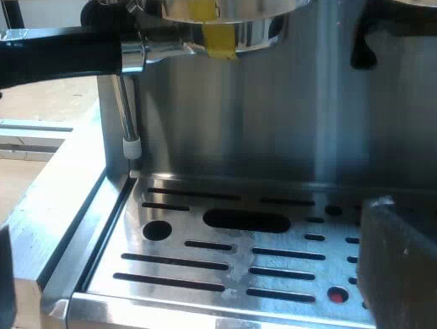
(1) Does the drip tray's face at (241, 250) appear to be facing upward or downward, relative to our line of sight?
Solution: upward
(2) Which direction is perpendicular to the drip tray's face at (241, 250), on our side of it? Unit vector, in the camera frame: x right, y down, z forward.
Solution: x=-0.04, y=-0.81, z=-0.59
